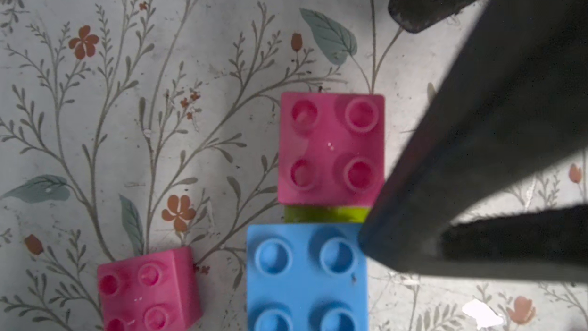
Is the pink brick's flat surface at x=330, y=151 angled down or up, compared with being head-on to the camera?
up
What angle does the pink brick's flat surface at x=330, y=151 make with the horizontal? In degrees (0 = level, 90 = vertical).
4 degrees
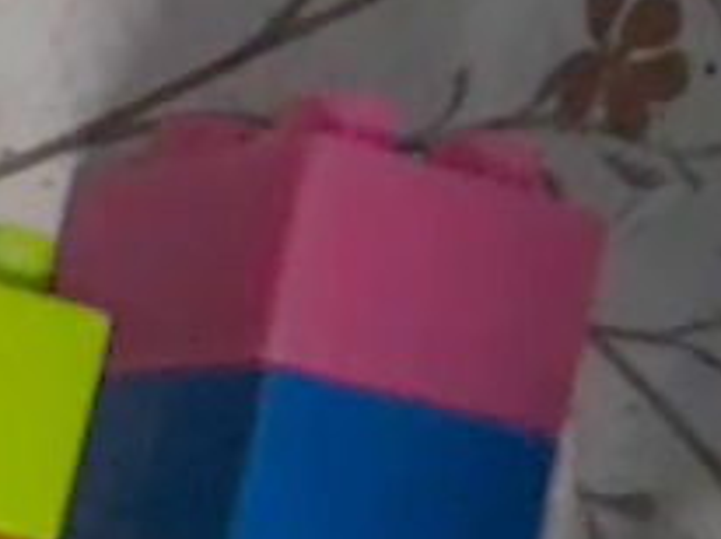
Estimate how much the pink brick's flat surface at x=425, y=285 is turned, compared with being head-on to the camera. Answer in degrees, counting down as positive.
-6
